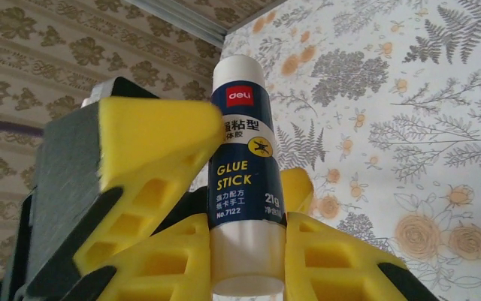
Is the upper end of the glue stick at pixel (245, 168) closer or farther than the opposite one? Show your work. Ends: upper (241, 55); lower (249, 296)
Axis, lower to upper (right, down, forward): [-0.02, -0.83, 0.56]
Result: Farther
